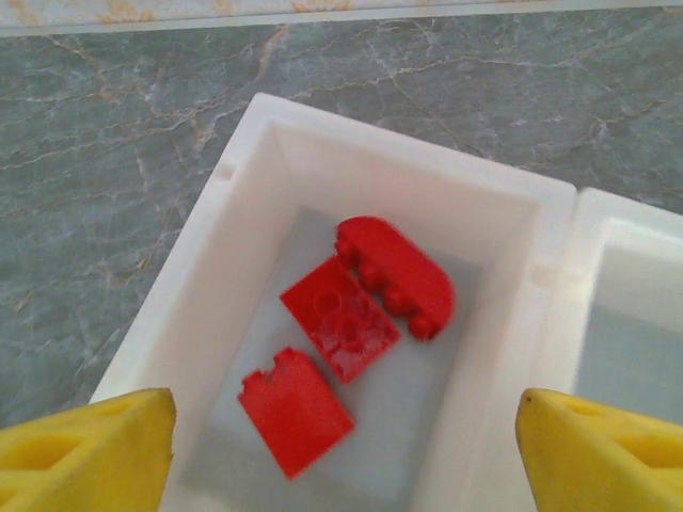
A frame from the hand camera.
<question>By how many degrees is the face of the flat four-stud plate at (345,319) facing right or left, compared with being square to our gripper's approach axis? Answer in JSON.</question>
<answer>{"direction": "left", "degrees": 1}</answer>
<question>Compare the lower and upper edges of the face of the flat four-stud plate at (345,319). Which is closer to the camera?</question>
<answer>Lower</answer>
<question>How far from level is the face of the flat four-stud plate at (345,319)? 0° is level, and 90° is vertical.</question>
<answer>3 degrees</answer>
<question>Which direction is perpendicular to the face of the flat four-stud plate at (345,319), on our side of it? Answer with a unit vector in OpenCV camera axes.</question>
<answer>[-0.03, -0.30, -0.95]</answer>
